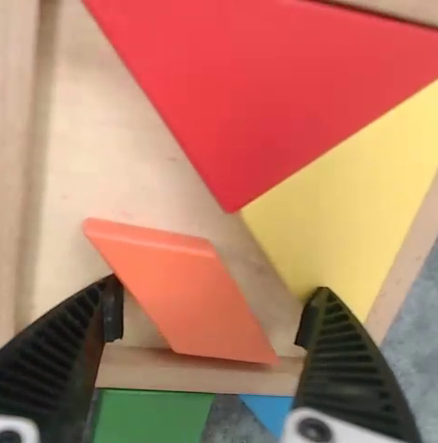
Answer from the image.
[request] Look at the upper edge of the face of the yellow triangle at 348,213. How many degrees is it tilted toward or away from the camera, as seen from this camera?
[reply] Toward the camera by 26°.
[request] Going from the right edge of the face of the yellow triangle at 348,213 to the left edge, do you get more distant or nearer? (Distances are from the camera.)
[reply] Nearer.
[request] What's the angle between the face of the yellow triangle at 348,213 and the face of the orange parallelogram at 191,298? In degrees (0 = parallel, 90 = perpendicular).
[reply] 0°.
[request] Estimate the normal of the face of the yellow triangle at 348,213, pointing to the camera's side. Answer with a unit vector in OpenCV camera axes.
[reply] x=0.27, y=0.39, z=-0.88
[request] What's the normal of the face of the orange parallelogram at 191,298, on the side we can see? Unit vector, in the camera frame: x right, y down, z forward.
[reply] x=0.27, y=0.40, z=-0.88
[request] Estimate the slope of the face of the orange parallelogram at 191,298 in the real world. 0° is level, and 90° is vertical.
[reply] 0°.
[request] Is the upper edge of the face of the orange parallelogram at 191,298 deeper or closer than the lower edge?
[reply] Closer.
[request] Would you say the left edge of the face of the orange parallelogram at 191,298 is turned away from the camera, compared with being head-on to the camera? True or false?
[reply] False.
